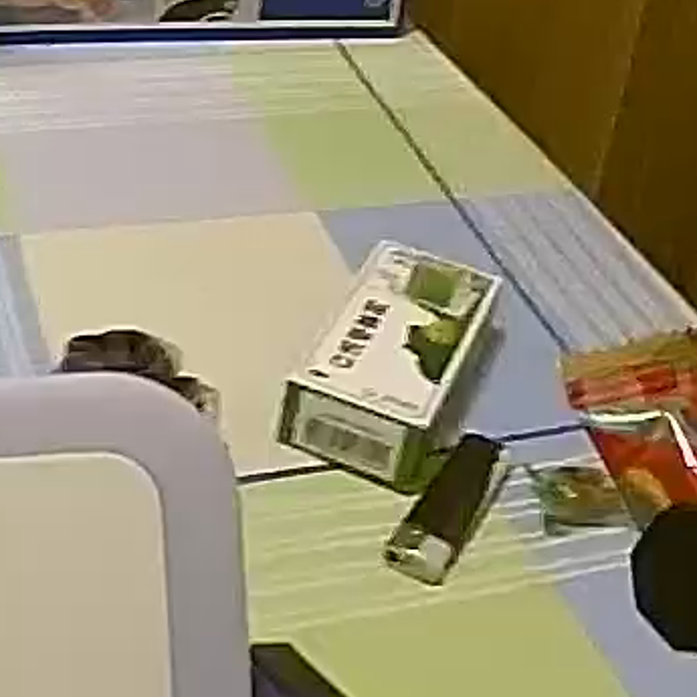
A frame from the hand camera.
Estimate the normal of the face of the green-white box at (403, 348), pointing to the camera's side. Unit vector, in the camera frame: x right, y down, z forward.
(0.19, -0.79, -0.58)

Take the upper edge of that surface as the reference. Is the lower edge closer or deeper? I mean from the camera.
closer

